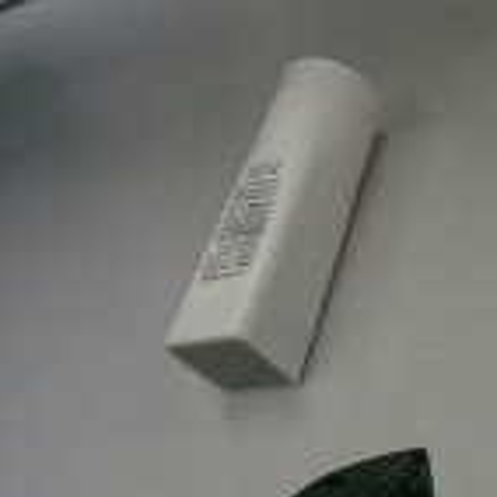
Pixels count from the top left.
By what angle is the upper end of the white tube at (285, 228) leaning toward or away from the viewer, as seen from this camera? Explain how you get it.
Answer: Ends: upper (343, 67); lower (228, 388)
Axis, lower to upper (right, down, forward): (0.29, -0.77, 0.57)
Result: 38 deg away
